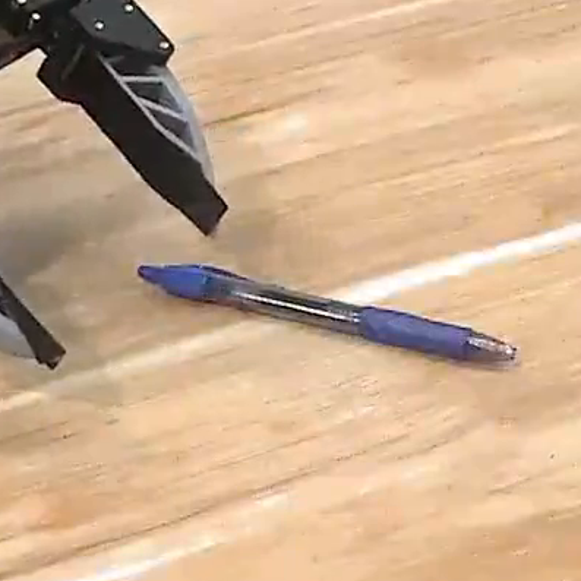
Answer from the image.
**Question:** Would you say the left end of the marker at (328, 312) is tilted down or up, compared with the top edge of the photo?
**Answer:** Up

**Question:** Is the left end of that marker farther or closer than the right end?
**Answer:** Farther

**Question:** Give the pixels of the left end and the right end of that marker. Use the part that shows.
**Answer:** (138, 268) and (516, 356)

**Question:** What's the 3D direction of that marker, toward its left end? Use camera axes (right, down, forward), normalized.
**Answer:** (-0.89, -0.20, 0.40)

